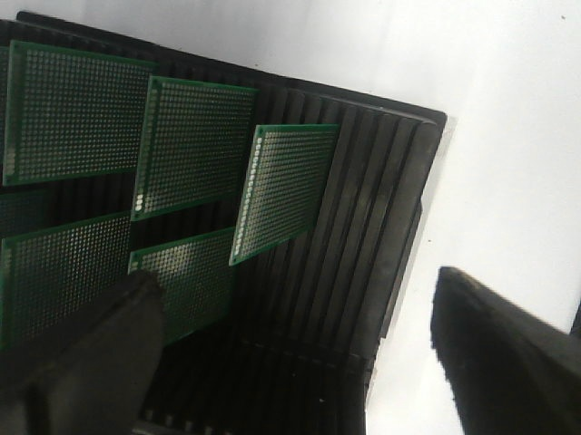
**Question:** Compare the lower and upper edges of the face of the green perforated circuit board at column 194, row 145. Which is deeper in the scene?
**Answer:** The lower edge

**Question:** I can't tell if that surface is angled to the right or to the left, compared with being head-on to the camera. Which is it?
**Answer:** Right

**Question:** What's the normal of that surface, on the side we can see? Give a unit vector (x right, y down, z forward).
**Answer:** x=0.87, y=0.31, z=-0.38

